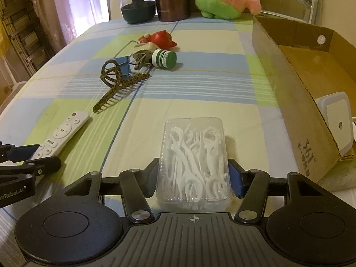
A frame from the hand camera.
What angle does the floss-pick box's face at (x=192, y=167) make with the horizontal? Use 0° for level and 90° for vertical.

3°.

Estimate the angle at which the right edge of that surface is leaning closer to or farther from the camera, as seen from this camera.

Closer to the camera by 7°.

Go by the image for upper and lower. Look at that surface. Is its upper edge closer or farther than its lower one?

Farther.

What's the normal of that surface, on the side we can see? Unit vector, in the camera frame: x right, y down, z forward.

x=-0.15, y=-0.66, z=-0.74

